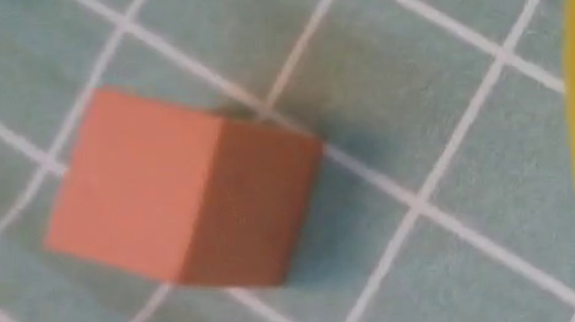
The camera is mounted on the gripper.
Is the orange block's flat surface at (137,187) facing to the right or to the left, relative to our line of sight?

Left.

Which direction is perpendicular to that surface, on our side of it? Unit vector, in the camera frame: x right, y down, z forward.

[-0.63, -0.15, -0.76]

